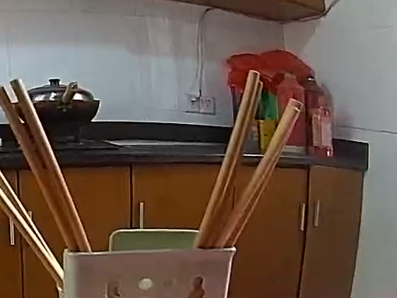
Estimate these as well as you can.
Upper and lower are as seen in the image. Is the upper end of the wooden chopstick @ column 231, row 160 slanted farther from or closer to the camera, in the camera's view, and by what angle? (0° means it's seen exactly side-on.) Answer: farther by 2°
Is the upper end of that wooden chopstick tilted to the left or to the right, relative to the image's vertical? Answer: right
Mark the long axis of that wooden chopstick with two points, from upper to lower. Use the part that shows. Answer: column 256, row 71 and column 200, row 249
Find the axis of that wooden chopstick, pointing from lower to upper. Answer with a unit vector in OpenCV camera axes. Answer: (0.33, -0.94, 0.04)
